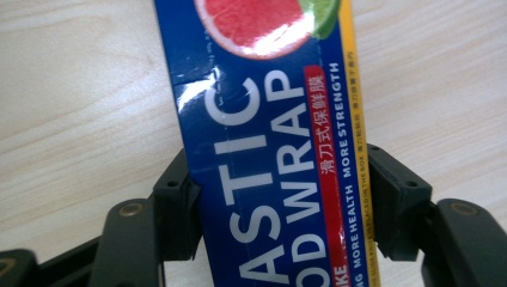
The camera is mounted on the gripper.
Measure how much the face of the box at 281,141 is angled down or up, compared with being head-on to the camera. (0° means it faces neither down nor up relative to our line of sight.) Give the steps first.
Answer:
Normal (right, down, forward): [0.07, 0.12, -0.99]
Result: down by 6°
